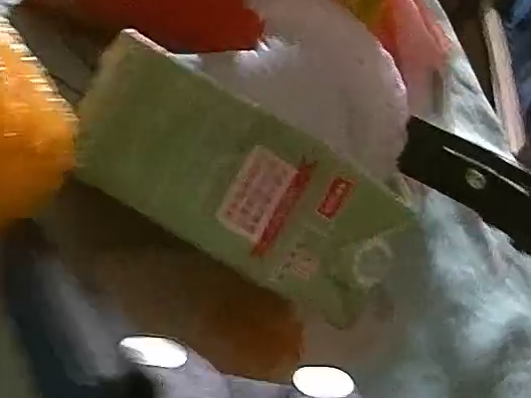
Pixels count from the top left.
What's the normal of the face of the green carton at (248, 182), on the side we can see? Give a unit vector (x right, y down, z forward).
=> [0.26, 0.26, -0.93]
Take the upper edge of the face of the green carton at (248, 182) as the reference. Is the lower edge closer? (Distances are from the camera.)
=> nope
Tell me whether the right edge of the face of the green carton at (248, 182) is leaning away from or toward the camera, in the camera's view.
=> away
